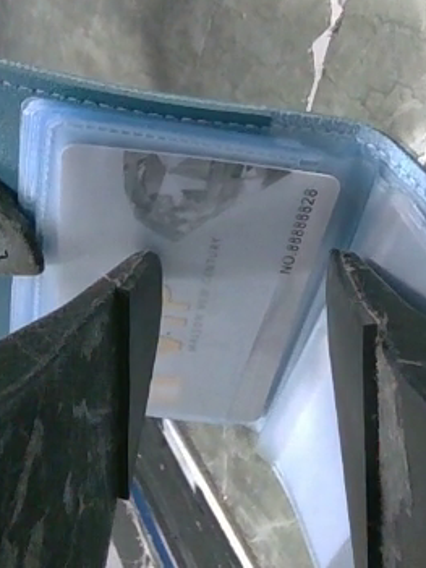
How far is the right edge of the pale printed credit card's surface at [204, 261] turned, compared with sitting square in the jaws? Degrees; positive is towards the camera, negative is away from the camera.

2

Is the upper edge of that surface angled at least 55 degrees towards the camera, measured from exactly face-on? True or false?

false

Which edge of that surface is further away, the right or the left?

left

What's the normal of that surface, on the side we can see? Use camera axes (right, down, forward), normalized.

[-0.10, 0.67, -0.73]

